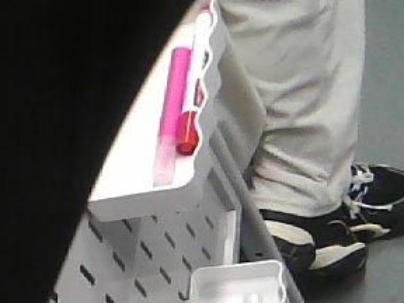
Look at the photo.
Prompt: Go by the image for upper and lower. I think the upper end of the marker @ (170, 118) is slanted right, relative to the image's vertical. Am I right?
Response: Yep.

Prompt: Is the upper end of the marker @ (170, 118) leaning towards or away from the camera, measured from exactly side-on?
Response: Away from the camera.

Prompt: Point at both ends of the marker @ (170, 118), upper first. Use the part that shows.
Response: (182, 46) and (159, 186)

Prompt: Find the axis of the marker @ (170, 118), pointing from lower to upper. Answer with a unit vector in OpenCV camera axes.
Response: [0.08, -0.77, 0.64]

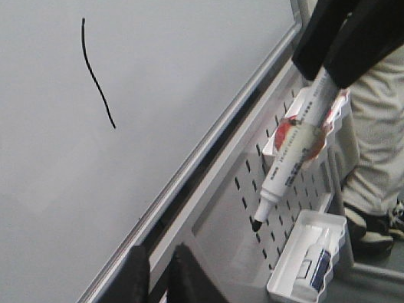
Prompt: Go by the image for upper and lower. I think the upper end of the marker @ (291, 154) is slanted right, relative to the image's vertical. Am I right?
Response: Yep.

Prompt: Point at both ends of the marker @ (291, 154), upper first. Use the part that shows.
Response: (334, 71) and (253, 230)

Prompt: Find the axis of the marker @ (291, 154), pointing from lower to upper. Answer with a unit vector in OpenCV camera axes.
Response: [0.40, -0.90, -0.16]

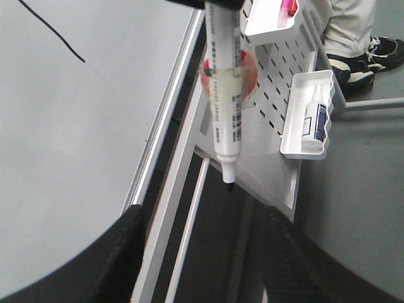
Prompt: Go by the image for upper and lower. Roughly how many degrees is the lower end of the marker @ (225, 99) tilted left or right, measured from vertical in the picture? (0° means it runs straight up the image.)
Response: Right by 2 degrees.

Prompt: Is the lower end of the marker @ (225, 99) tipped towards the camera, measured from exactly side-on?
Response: Nope.

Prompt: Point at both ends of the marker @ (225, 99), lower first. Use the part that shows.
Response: (229, 189) and (222, 0)

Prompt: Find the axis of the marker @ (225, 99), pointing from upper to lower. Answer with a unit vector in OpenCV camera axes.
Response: [0.07, 0.85, 0.52]

